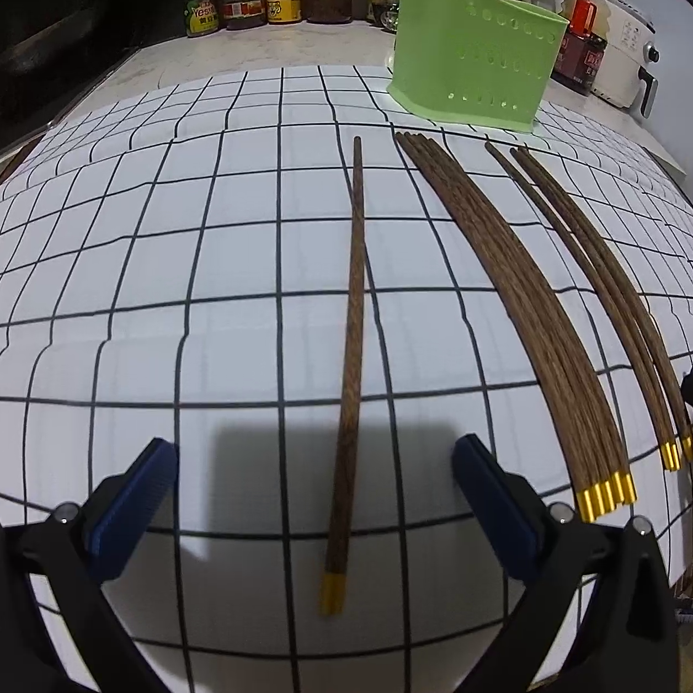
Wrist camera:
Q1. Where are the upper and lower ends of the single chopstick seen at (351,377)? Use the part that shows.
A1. (358,137) and (330,616)

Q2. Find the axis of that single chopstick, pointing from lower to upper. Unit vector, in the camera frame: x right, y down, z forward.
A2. x=0.05, y=-0.89, z=0.44

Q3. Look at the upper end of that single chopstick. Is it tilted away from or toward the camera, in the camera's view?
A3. away

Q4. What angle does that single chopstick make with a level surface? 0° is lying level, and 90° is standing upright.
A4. 1 degree

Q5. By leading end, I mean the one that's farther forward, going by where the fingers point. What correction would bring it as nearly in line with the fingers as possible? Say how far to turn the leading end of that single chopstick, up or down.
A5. turn it 49 degrees down

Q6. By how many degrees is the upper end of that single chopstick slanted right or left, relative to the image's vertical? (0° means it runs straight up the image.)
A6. 3 degrees right

